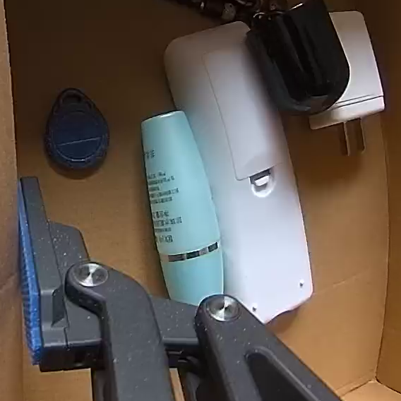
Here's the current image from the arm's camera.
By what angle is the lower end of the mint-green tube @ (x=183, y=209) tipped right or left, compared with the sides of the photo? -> Right by 13 deg
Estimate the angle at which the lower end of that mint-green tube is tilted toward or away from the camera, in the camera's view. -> Away by 5 deg
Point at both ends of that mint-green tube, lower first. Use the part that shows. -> (x=201, y=303) and (x=159, y=115)
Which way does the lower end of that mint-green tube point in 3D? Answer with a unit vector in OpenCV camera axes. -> [0.25, 0.96, 0.08]
